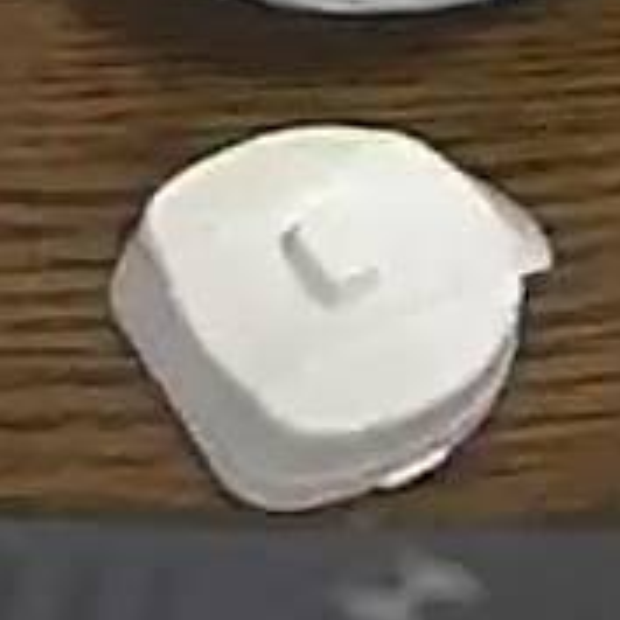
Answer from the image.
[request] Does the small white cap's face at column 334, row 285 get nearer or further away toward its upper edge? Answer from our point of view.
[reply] further away
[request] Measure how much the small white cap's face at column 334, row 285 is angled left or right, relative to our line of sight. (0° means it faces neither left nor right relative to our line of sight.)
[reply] right by 1°
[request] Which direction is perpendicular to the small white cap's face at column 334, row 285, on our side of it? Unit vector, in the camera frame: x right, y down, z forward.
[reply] [0.01, -0.54, -0.84]
